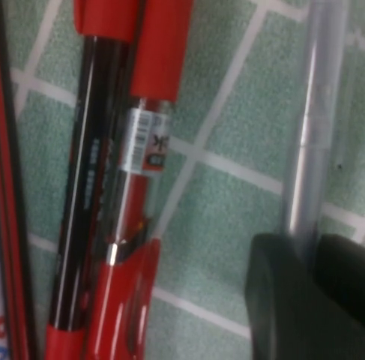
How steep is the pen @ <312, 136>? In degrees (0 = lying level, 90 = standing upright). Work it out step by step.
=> Ends: upper <334, 0>; lower <292, 263>
Axis, lower to upper (right, down, forward): x=0.10, y=-0.98, z=-0.16
Up: x=0.07, y=0.18, z=-0.98
Result: 1 degree.
